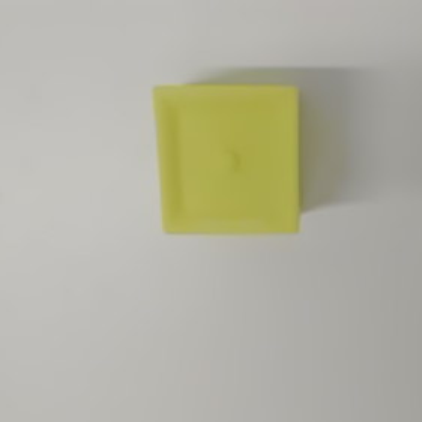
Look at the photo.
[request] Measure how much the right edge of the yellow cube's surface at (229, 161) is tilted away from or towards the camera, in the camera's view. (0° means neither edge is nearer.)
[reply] Towards the camera by 2 deg
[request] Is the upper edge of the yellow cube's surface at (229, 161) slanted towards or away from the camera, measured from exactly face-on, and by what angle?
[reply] Towards the camera by 4 deg
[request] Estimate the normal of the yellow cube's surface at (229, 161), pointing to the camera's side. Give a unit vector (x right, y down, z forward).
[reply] x=-0.05, y=0.14, z=-0.99
